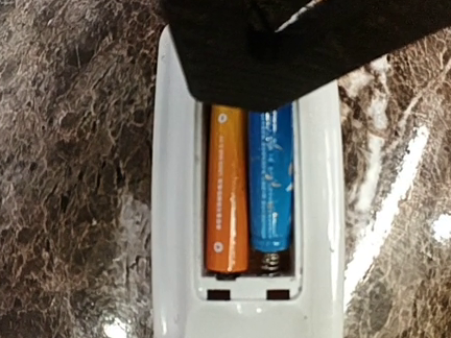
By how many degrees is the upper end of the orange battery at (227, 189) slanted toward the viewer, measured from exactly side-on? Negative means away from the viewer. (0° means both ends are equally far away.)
-6
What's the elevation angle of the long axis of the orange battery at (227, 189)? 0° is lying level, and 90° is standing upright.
0 degrees.
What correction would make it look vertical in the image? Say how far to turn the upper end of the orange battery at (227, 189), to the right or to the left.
Turn it 1 degree left.
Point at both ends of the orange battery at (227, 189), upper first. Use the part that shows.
(229, 106) and (225, 273)
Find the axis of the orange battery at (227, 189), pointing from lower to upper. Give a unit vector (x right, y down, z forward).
x=0.02, y=-0.99, z=0.16
